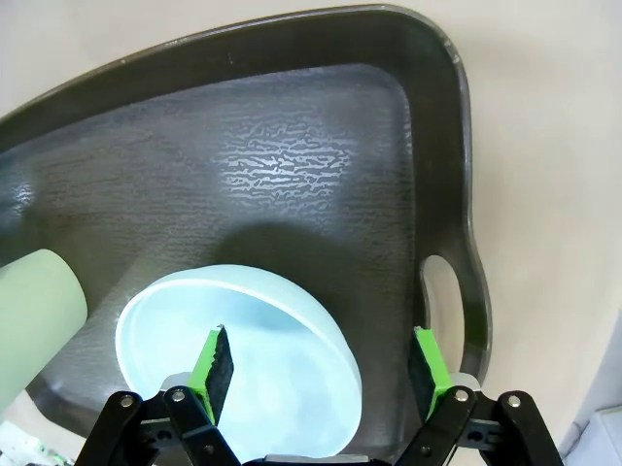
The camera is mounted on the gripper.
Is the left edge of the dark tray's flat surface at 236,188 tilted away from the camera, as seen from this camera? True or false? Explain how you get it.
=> Normal (right, down, forward): x=-0.17, y=0.34, z=-0.92
Result: true
